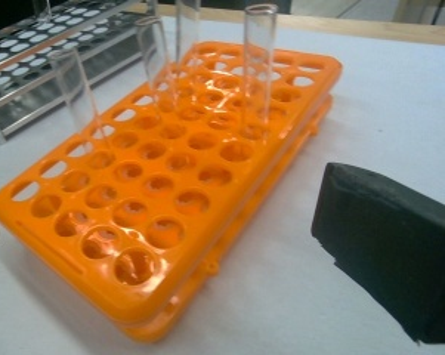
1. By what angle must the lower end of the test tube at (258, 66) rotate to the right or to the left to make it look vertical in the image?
Turn it 4° right.
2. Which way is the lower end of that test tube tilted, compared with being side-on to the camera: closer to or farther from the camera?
Farther.
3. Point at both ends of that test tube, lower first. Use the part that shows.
(254, 123) and (262, 3)
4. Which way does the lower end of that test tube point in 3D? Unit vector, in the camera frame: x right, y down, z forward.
[0.00, 0.78, 0.63]
